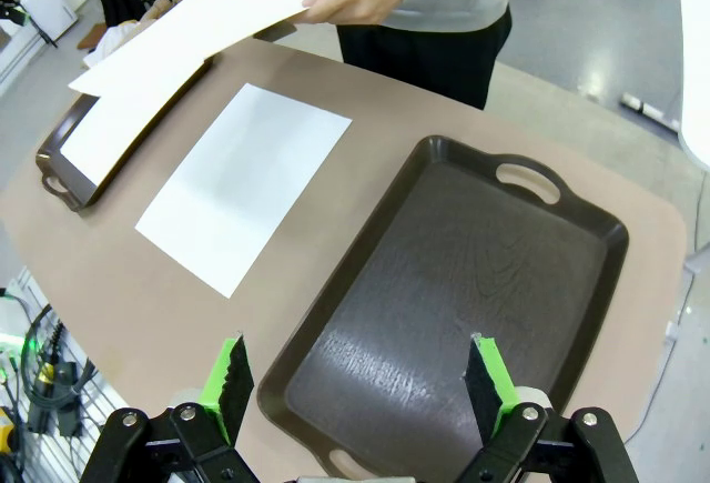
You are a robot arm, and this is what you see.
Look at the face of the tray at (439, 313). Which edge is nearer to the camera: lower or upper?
lower
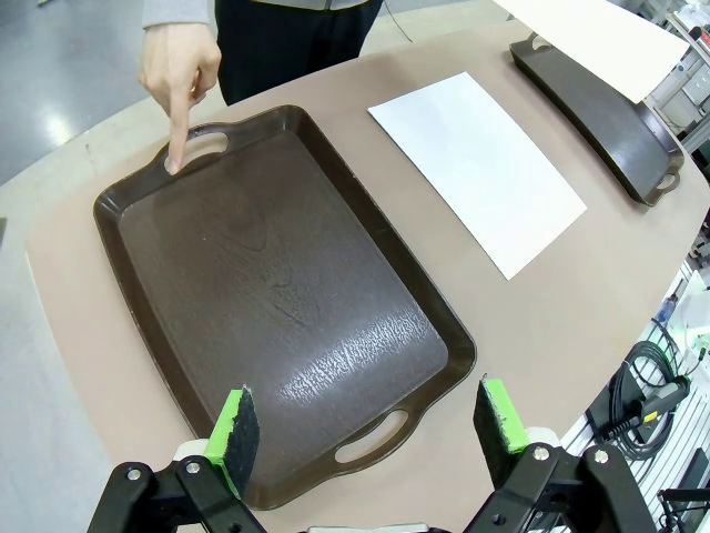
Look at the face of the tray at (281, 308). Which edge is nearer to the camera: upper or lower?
lower
